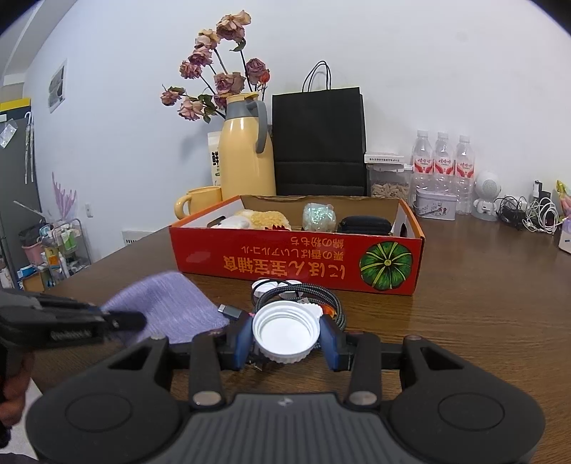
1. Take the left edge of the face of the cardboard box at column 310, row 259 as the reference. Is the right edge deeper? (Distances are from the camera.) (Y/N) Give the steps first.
Normal (right, down, forward): [-0.30, 0.35, -0.89]
Result: N
